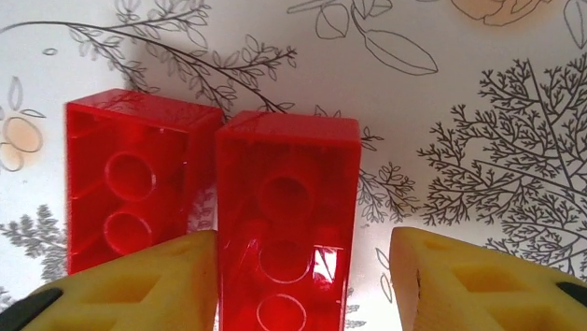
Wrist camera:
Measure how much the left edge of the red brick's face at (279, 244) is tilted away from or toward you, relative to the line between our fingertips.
away by 5 degrees
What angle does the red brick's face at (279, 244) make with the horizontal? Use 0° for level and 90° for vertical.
3 degrees
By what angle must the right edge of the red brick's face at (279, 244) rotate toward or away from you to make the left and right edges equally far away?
turn it away from me by 9 degrees
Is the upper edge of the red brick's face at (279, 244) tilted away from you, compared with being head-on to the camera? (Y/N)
N
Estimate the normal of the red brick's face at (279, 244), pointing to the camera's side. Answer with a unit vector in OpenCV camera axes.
x=-0.10, y=0.36, z=-0.93
